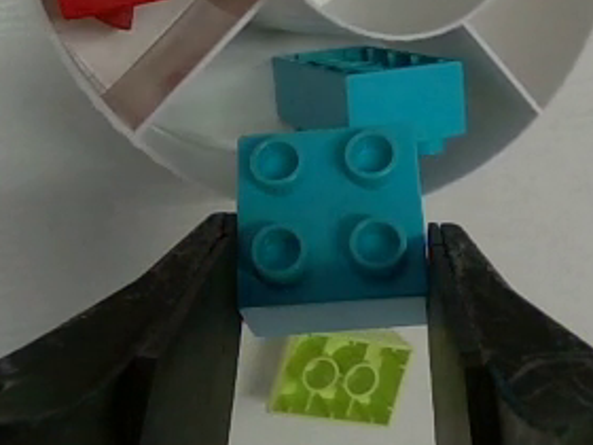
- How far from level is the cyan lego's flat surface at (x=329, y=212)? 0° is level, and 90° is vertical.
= 42°
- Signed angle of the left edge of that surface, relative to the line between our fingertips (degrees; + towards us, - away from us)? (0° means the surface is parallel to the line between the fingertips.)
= -3
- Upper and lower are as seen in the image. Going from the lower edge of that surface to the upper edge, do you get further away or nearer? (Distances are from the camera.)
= further away
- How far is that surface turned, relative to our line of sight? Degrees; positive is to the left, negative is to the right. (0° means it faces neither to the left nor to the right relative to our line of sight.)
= 7
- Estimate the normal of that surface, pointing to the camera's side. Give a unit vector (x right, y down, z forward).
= (-0.15, -0.32, -0.94)
